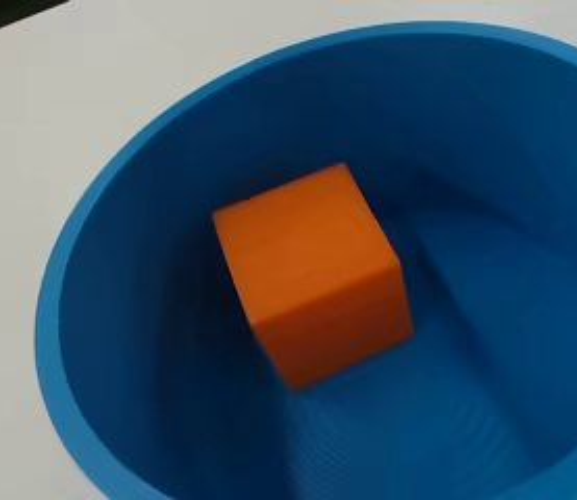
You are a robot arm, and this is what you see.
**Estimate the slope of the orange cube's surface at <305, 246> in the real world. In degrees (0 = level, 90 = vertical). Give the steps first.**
Normal (right, down, forward): x=-0.23, y=-0.56, z=-0.80
Up: x=-0.27, y=-0.62, z=-0.74
Result: 5°

